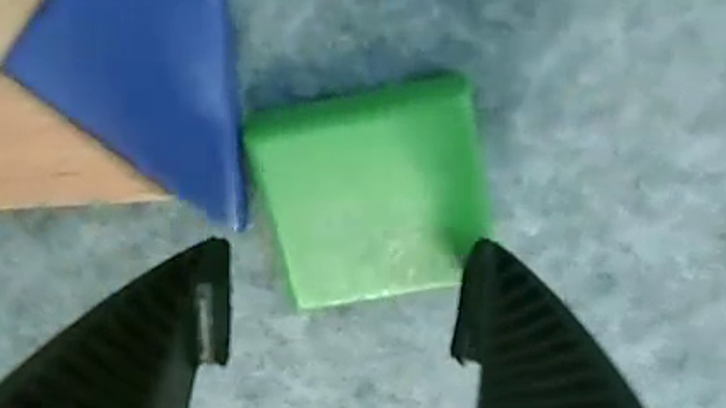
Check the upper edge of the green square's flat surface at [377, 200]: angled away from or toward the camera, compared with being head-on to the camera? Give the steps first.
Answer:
Normal (right, down, forward): x=0.04, y=0.56, z=-0.83
Result: Toward the camera
